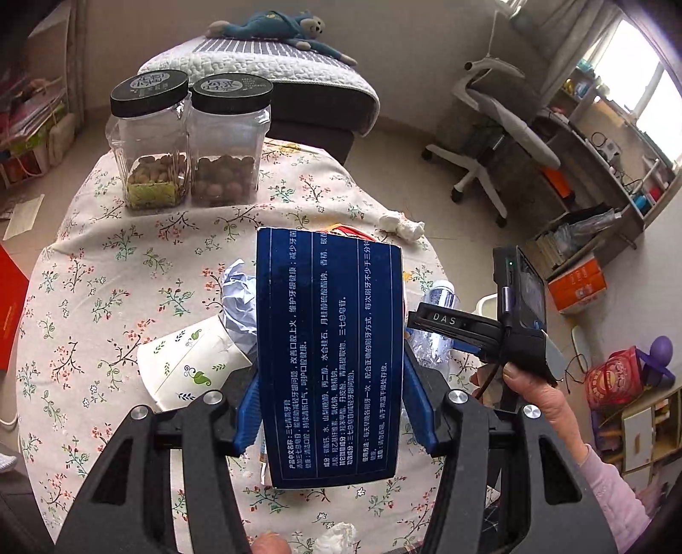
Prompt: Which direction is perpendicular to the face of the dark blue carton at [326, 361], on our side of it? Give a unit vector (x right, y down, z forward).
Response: [0.23, -0.10, -0.97]

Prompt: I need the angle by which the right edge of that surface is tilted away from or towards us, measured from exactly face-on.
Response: 10° away from us

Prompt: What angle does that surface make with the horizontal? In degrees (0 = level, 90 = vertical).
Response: 27°

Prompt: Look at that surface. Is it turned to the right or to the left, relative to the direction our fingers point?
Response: to the right

